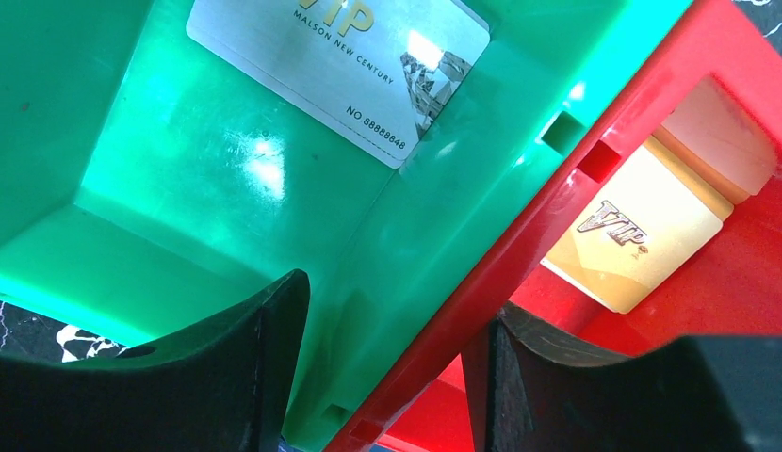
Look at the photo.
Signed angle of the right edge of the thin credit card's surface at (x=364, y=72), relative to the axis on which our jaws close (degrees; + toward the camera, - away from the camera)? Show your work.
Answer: Normal (right, down, forward): x=0.03, y=0.40, z=-0.92
Line between the fingertips: x=1.00, y=-0.01, z=-0.01
Result: -2
